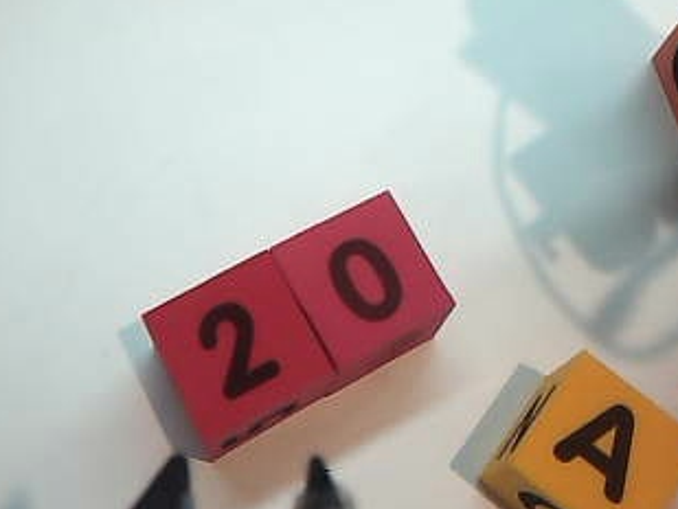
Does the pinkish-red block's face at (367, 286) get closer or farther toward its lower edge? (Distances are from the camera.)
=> Closer.
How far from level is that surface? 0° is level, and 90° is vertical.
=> 1 degree.
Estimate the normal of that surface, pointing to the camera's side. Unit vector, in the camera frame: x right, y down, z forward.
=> (0.09, -0.30, -0.95)
